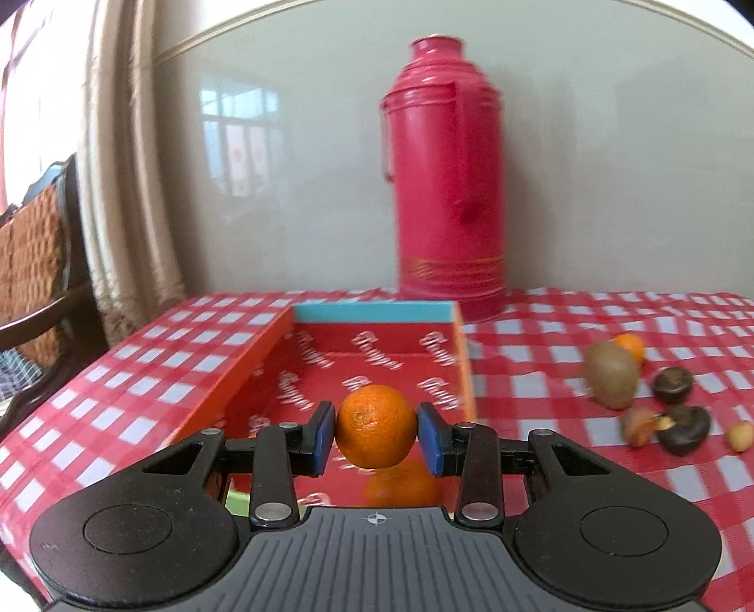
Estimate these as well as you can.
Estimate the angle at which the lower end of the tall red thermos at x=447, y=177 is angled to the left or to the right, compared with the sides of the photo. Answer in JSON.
{"direction": "right", "degrees": 4}
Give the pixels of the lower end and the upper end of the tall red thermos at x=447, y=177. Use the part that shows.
x=453, y=323 and x=432, y=35
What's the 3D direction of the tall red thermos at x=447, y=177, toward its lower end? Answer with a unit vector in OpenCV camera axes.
[0.10, 0.92, 0.37]
